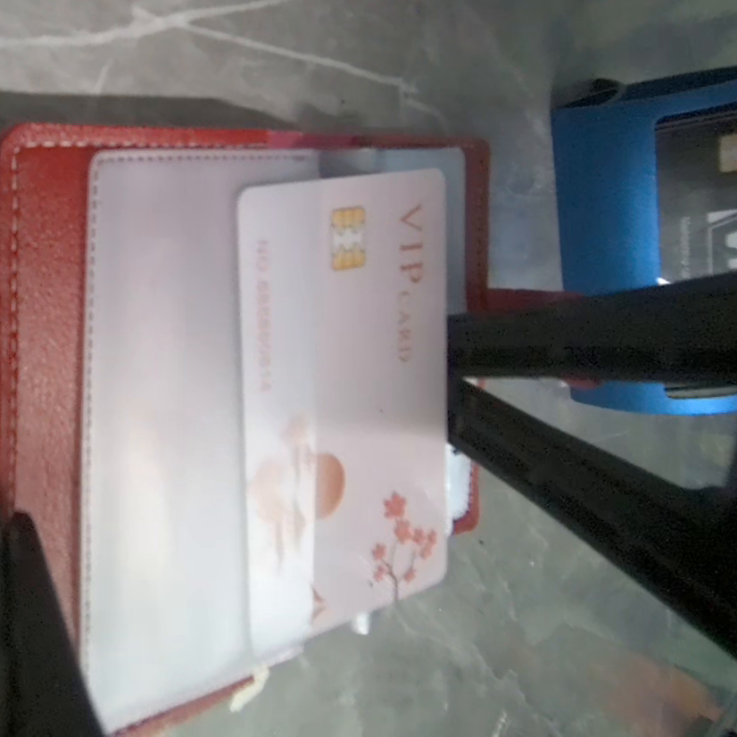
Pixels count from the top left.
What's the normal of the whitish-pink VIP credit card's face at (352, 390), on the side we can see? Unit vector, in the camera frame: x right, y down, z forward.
x=0.77, y=0.23, z=-0.59
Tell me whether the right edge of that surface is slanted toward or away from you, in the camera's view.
away
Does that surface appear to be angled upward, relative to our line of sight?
no
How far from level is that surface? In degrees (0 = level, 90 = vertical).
9°
